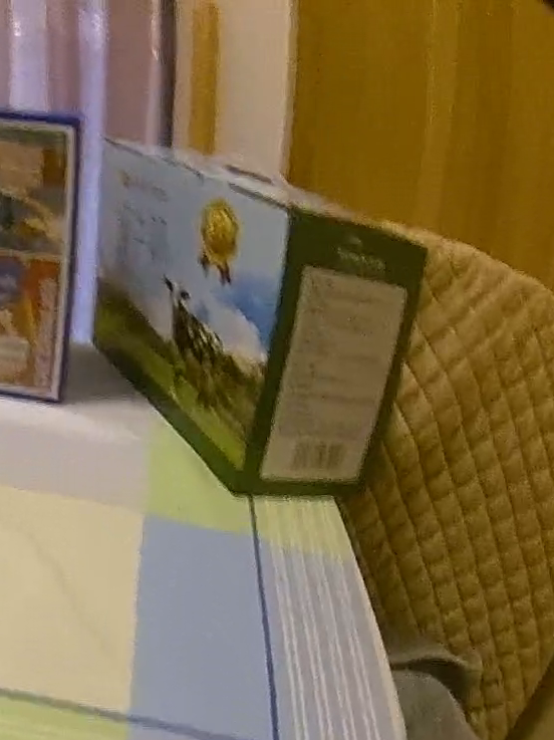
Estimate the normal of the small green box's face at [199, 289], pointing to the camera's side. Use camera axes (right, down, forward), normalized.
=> [-0.80, -0.01, -0.60]
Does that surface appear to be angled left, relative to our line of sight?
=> Yes.
